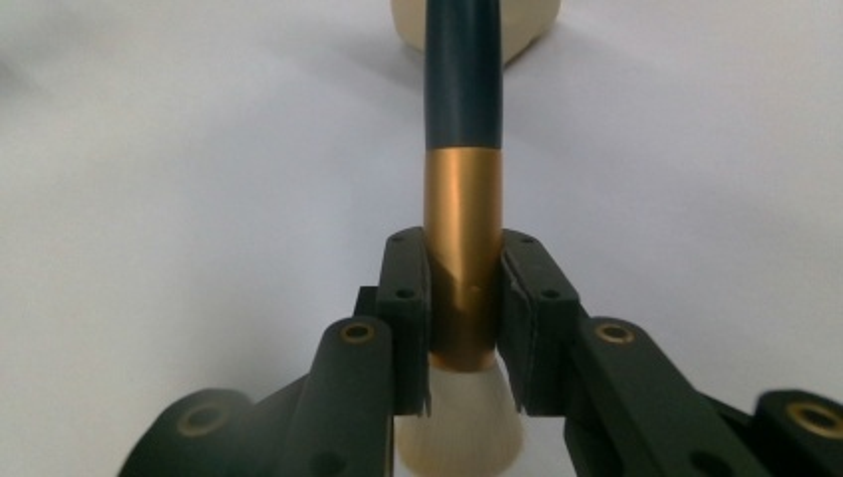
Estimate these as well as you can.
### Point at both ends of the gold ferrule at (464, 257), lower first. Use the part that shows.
(463, 369) and (464, 148)

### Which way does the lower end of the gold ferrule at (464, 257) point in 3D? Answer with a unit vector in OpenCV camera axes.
[0.02, 0.98, 0.20]

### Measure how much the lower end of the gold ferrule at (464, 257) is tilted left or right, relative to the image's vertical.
0 deg

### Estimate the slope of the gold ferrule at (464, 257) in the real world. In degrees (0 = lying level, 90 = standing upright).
43 deg

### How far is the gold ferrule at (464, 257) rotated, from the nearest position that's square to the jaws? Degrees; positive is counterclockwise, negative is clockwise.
1

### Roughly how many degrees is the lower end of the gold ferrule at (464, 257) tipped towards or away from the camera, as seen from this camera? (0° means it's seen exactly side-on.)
away by 15 deg

